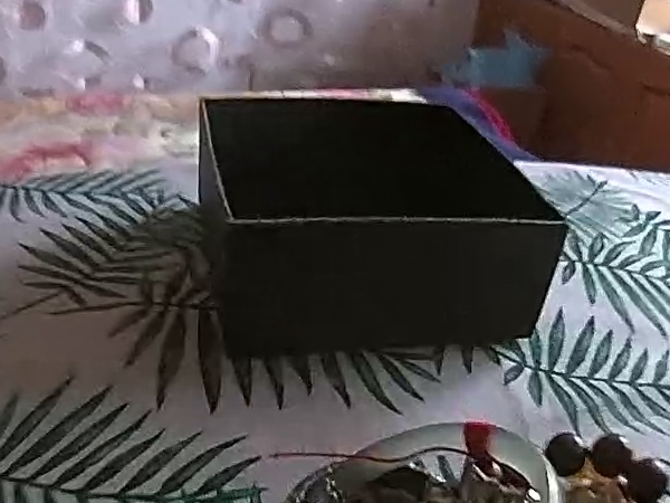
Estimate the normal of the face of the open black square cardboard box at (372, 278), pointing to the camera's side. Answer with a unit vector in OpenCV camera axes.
(0.23, 0.51, -0.83)
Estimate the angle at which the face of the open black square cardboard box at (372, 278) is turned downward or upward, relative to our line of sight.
Downward by 34°
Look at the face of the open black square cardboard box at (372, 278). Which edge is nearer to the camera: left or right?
The left edge
